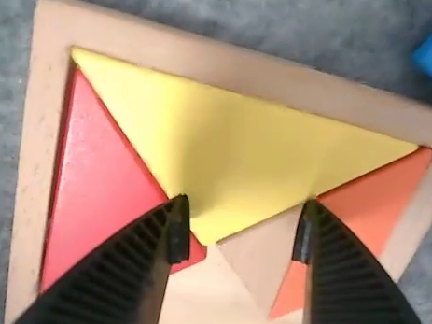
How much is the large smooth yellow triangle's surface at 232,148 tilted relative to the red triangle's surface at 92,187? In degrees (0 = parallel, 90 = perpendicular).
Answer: 2°.
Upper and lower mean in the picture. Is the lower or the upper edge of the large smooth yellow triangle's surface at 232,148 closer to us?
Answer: Upper.
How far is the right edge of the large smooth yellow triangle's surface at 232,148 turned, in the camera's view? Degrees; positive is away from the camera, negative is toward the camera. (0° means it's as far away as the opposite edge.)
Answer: -1
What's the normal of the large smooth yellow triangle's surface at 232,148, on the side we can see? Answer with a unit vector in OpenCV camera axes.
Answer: (-0.05, 0.48, -0.88)
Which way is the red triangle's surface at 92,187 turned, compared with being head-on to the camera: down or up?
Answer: Down.
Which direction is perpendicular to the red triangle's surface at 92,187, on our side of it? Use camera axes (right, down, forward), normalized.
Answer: (-0.04, 0.46, -0.89)
